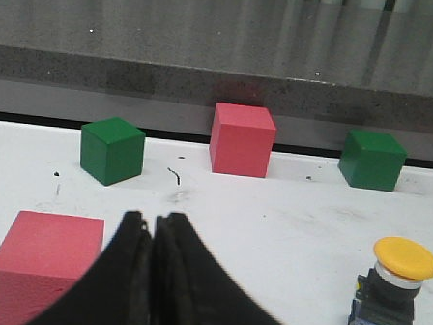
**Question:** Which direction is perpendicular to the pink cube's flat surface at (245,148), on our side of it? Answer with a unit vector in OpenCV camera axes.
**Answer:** x=0.05, y=0.50, z=-0.87

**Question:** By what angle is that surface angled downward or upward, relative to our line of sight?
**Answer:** 28° downward

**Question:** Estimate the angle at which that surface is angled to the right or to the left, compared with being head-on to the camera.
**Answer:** 6° to the right

